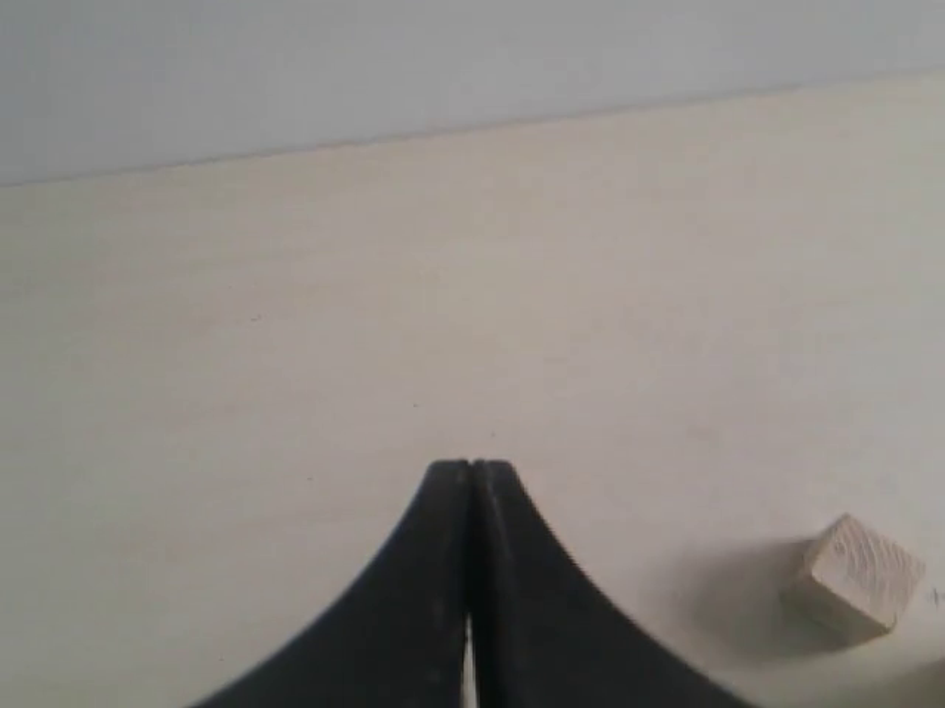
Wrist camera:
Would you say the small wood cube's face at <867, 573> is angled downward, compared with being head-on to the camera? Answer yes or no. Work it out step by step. Normal (right, down, forward): [-0.04, -0.56, -0.83]
Result: No.
